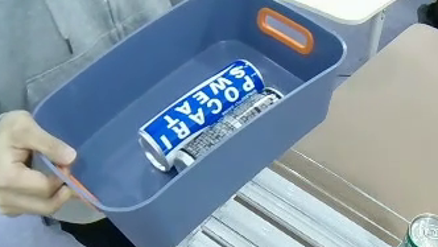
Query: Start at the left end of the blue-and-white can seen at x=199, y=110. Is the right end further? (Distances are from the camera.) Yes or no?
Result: yes
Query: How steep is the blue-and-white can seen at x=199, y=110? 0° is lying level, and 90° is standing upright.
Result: 2°
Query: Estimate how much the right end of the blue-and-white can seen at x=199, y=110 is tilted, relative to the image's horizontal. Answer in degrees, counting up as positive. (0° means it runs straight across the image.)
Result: 37
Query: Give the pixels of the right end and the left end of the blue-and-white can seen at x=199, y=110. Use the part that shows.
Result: x=257, y=69 and x=143, y=154
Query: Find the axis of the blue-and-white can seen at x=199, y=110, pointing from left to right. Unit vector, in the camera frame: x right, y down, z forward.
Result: x=0.73, y=-0.56, z=0.39
